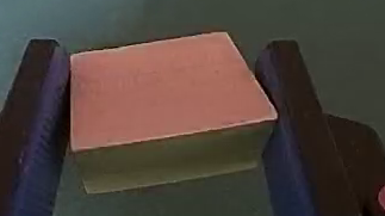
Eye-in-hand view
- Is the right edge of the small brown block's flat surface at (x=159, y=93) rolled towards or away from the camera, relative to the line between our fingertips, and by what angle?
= 7° towards the camera
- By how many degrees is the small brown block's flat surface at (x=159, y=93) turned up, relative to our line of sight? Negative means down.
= 57
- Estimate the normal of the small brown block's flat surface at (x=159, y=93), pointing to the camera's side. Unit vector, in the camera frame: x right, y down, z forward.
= [-0.10, -0.83, -0.56]
